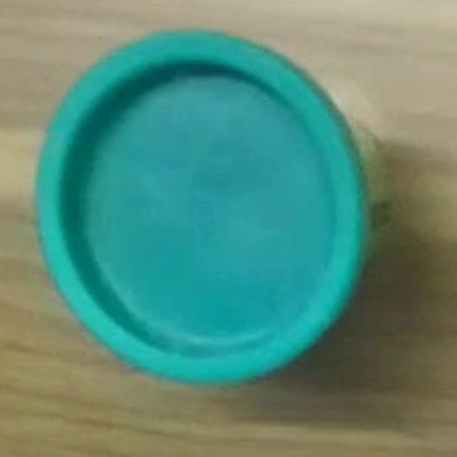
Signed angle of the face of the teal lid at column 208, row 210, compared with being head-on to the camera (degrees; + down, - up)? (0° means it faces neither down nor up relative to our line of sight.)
3
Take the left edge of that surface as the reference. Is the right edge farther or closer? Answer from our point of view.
closer
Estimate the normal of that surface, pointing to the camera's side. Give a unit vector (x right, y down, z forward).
[-0.33, 0.06, -0.94]
